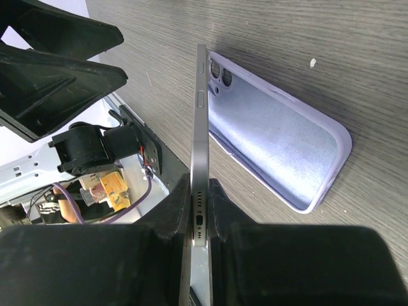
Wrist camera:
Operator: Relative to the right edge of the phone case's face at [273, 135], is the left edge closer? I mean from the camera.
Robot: no
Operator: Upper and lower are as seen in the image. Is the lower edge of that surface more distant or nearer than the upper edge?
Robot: more distant
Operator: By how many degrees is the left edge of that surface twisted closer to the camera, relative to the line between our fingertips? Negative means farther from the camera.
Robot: -55
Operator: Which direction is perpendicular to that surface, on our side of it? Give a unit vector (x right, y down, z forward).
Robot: (-0.83, 0.32, -0.46)
